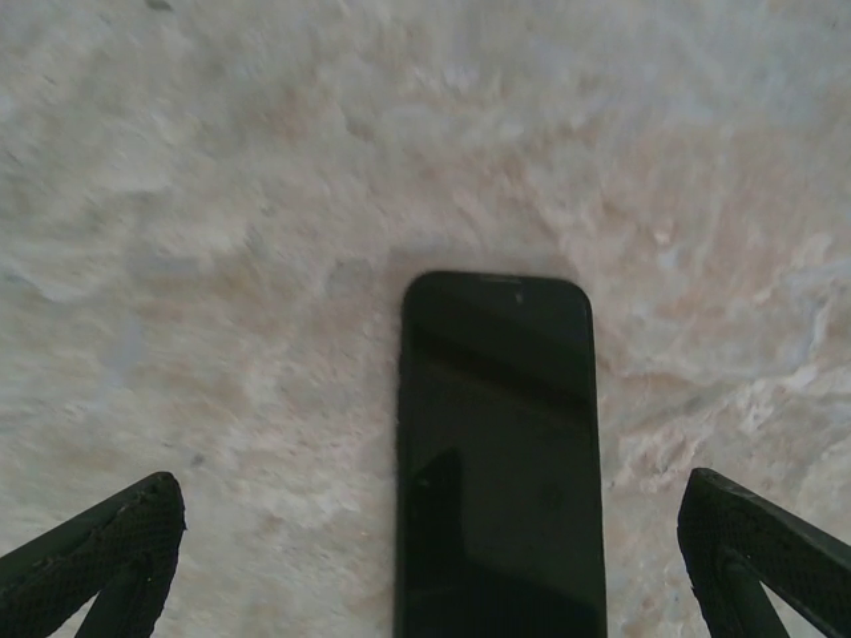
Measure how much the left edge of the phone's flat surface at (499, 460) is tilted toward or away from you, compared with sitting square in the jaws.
13° toward.
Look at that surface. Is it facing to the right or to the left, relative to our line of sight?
Right.
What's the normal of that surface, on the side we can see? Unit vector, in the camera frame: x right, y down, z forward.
x=0.21, y=-0.20, z=-0.96
